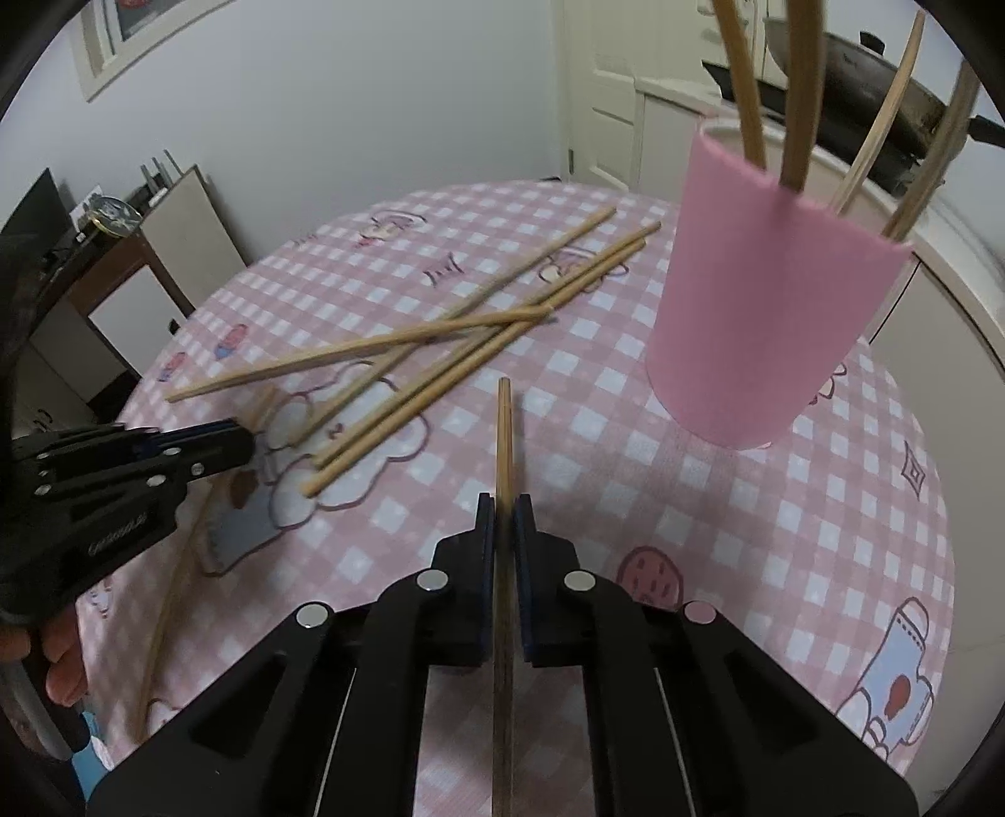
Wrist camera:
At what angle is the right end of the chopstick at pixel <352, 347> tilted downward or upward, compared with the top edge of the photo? Up by 14°.
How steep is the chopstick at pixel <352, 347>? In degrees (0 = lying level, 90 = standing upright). 2°.
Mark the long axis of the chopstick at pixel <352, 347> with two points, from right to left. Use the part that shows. <547, 310> and <166, 401>
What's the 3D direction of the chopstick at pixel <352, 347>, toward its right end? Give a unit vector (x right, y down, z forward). (0.99, -0.17, -0.04)
